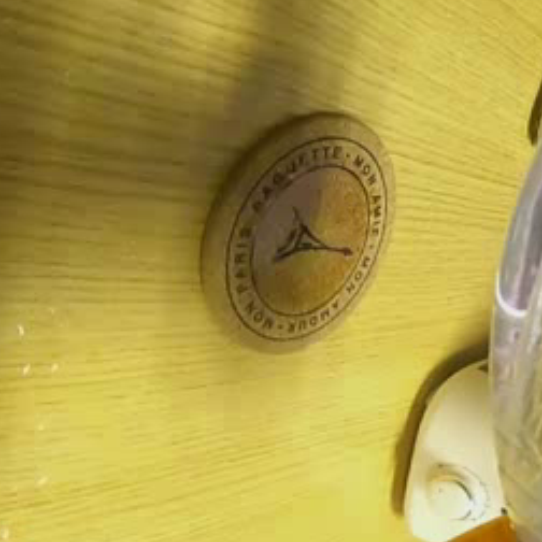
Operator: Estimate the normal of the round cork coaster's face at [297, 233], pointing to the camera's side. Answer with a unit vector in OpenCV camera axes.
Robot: (0.64, 0.29, -0.71)
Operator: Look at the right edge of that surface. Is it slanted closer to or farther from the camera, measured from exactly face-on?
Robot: Farther
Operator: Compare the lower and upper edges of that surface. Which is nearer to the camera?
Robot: Upper
